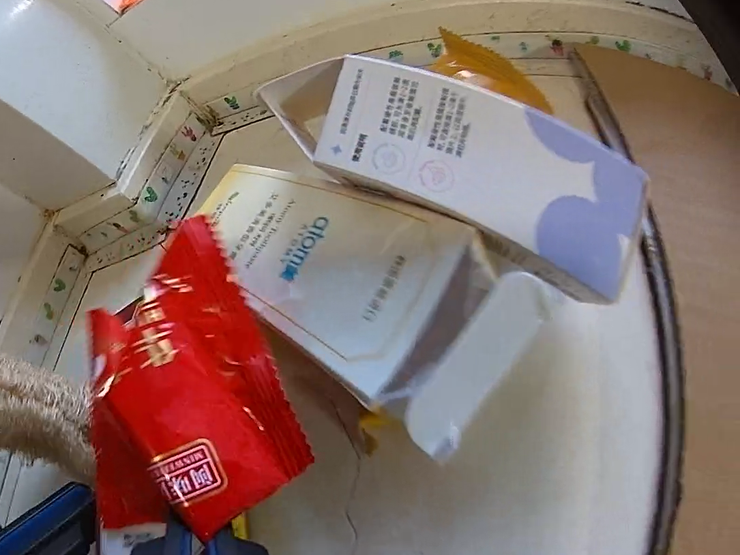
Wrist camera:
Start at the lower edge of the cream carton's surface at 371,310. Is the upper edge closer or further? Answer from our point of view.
further

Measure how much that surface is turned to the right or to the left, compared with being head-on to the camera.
24° left

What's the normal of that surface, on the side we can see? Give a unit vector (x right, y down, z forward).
x=-0.39, y=-0.38, z=-0.84

